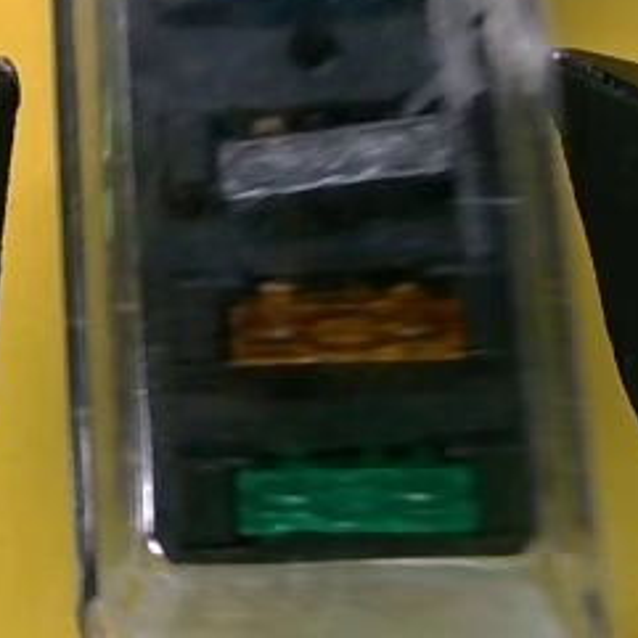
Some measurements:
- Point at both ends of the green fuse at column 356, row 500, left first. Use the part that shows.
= column 237, row 502 and column 478, row 499
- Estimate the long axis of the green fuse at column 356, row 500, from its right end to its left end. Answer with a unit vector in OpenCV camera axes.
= (-1.00, 0.04, -0.03)
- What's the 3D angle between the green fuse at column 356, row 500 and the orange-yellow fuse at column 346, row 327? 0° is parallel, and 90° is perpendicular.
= 2 deg
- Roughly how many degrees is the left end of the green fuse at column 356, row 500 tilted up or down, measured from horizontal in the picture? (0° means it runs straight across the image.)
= Down by 1 deg
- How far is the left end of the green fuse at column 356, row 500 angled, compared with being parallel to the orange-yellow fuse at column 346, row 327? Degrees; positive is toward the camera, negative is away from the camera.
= 2
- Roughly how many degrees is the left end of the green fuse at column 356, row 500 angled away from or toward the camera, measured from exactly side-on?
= Toward the camera by 3 deg
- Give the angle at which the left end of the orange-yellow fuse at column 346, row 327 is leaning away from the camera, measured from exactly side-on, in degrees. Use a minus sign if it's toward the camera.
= -1
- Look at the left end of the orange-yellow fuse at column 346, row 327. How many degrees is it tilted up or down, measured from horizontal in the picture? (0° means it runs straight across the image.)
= Down by 2 deg
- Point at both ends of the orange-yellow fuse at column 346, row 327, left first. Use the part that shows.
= column 230, row 331 and column 465, row 323
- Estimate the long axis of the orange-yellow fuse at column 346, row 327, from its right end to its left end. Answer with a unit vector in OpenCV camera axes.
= (-1.00, 0.05, 0.00)
